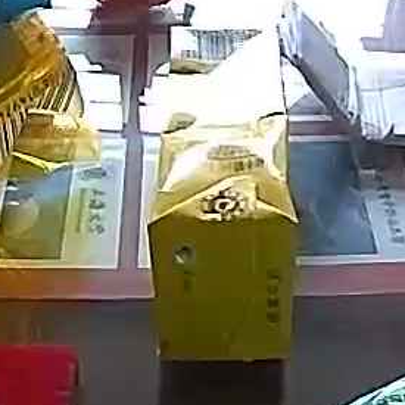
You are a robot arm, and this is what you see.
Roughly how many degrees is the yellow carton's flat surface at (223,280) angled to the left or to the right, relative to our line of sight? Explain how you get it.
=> Normal (right, down, forward): (0.00, 0.55, -0.84)
Result: Right by 1°
